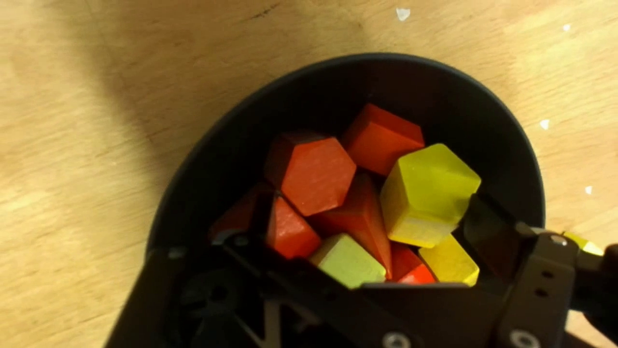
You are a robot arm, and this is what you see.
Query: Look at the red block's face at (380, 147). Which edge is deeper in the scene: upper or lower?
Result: The lower edge
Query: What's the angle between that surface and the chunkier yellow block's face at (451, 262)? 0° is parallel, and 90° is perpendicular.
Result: 57°
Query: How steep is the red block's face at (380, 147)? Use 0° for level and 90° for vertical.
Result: 28°
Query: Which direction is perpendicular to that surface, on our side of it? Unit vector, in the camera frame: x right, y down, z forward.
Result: x=-0.03, y=0.62, z=-0.78
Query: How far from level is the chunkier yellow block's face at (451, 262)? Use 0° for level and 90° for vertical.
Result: 47°
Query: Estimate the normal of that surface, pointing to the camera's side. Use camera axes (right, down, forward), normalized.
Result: x=-0.34, y=-0.28, z=-0.90
